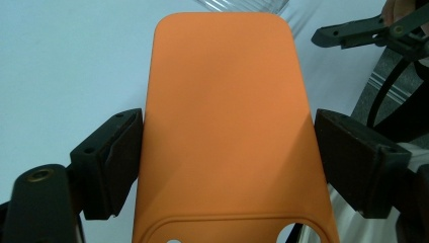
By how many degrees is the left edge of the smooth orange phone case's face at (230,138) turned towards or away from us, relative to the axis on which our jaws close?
towards us by 1 deg
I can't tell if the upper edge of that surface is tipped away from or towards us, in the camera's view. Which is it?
away from us
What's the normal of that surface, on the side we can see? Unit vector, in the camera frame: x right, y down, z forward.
(0.02, -0.38, -0.93)
